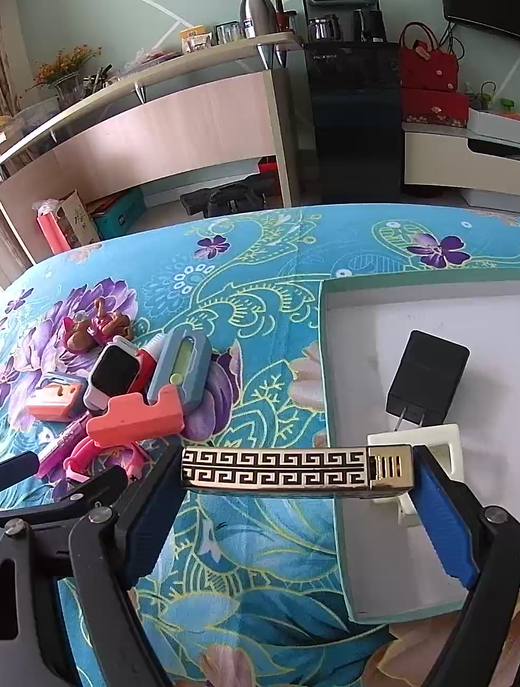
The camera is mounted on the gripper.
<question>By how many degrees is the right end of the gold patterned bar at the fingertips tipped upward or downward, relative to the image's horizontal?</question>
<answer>1° downward.</answer>
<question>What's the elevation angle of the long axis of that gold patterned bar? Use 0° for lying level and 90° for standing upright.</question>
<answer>5°.</answer>
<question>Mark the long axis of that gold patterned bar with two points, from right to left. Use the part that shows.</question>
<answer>column 413, row 470 and column 182, row 467</answer>
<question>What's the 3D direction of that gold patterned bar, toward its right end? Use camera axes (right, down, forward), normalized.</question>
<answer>x=0.99, y=-0.01, z=-0.16</answer>
